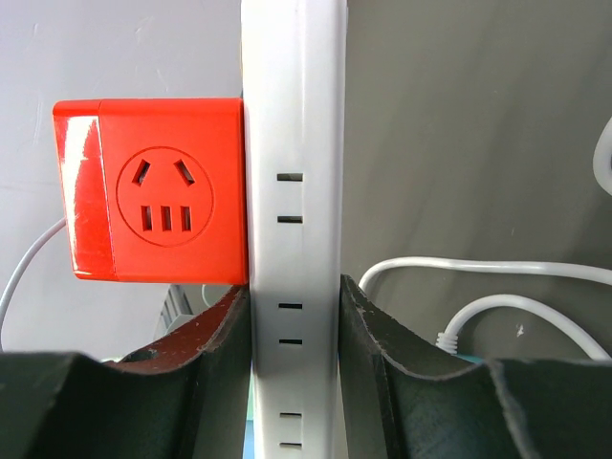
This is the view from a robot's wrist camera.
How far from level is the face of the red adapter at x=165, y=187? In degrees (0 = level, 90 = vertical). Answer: 61°.
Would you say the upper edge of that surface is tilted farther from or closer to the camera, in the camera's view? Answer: Closer.
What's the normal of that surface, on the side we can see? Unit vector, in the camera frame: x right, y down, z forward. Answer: x=-0.01, y=0.26, z=-0.97
